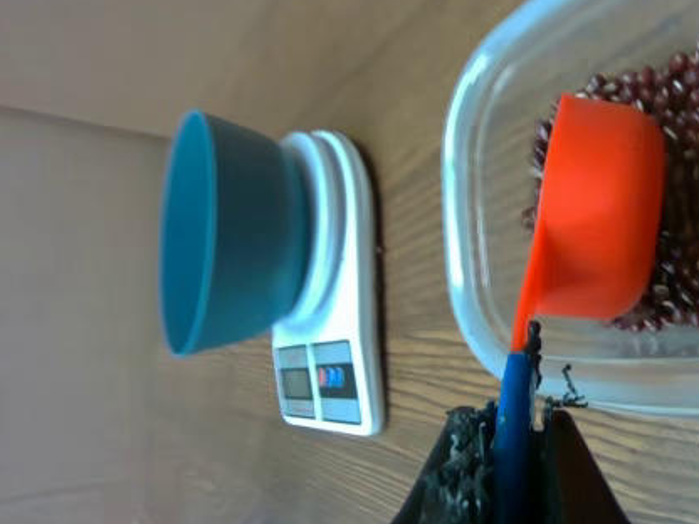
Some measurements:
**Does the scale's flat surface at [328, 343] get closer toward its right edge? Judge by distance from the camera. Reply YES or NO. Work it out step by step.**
Normal (right, down, forward): x=-0.89, y=0.09, z=-0.44
Result: YES

